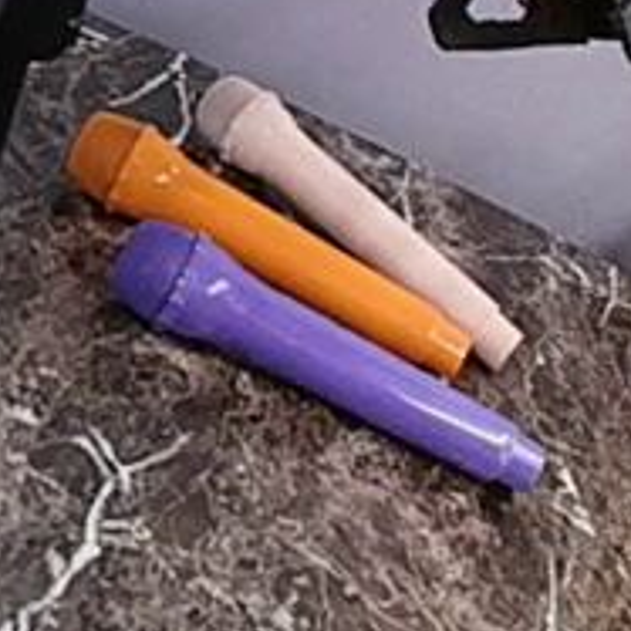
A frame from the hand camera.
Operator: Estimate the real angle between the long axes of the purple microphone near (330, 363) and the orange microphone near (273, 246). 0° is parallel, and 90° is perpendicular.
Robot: 4 degrees
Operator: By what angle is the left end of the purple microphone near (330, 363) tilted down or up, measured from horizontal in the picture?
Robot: up by 29 degrees
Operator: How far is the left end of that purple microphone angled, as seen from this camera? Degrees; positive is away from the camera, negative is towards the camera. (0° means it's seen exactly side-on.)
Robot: -15
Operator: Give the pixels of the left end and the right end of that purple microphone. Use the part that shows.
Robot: (123, 250) and (536, 479)
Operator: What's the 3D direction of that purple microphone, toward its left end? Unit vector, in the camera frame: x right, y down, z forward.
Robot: x=-0.86, y=-0.46, z=-0.21
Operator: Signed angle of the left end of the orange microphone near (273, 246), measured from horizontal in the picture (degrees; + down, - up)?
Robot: -31
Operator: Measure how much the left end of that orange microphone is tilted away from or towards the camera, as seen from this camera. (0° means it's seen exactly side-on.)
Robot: towards by 6 degrees
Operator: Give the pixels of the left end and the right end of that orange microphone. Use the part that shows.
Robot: (80, 134) and (463, 363)
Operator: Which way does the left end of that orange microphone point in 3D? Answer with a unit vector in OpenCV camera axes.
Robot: x=-0.85, y=-0.50, z=-0.16
